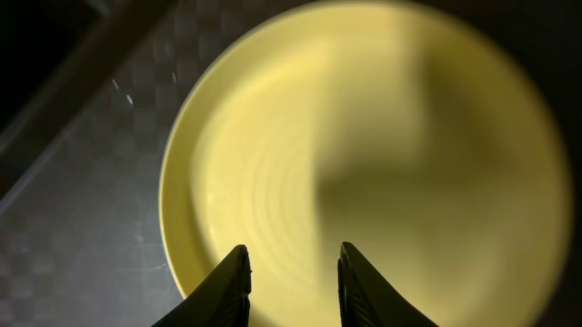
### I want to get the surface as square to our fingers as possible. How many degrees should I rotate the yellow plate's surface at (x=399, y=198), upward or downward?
Turn it downward by 23°

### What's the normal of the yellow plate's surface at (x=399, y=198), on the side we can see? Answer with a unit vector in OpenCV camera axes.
(0.01, 0.04, -1.00)

